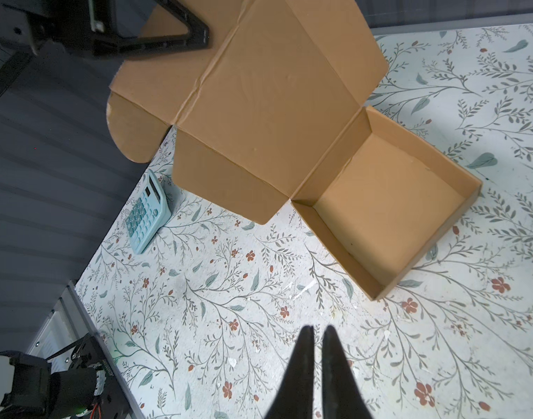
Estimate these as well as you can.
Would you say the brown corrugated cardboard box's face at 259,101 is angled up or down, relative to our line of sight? Down.
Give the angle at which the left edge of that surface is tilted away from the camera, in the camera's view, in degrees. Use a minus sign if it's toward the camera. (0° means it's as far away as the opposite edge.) -15
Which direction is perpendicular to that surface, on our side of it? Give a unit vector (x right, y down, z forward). x=0.29, y=0.58, z=-0.76
